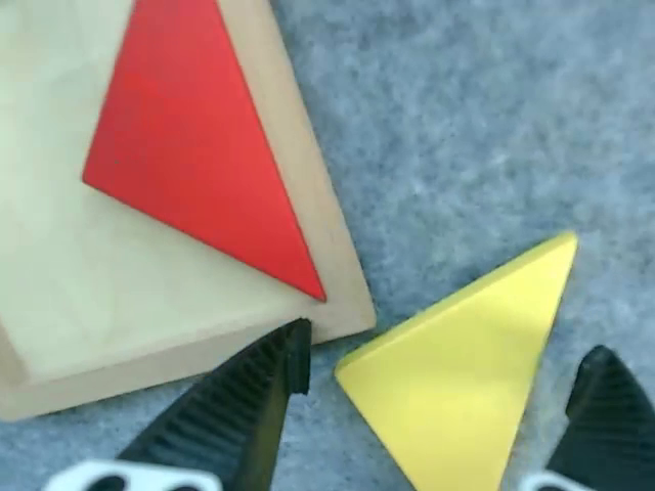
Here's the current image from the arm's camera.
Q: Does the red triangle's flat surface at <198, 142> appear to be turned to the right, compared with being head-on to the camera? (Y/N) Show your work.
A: Normal (right, down, forward): (-0.15, 0.25, -0.96)
Result: N
